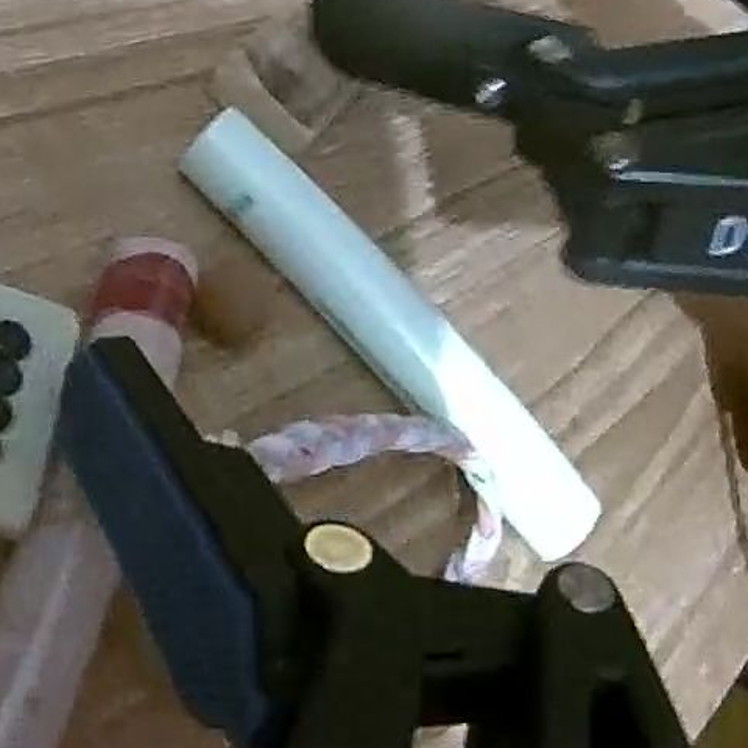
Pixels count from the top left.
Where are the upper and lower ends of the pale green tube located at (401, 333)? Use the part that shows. (201, 131) and (581, 544)
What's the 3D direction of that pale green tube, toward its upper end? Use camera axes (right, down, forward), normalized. x=-0.69, y=-0.70, z=-0.20
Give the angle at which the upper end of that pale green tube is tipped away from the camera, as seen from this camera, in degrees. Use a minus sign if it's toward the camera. -12
